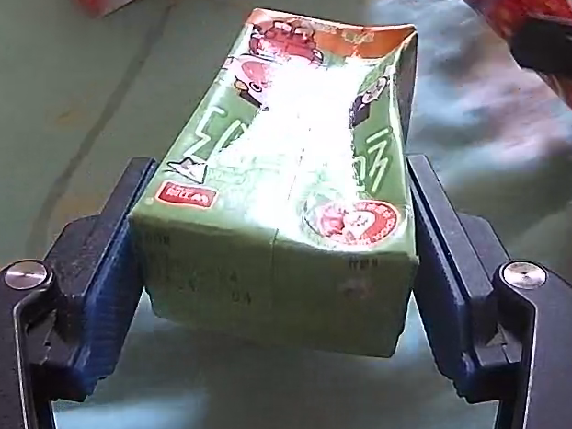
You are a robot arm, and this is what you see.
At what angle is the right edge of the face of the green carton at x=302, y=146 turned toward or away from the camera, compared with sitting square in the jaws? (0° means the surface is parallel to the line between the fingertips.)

4 degrees toward.

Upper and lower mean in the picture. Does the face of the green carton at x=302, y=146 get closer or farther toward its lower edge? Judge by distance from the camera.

Closer.

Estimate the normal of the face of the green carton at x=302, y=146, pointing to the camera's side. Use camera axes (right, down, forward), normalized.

(-0.04, -0.68, -0.73)

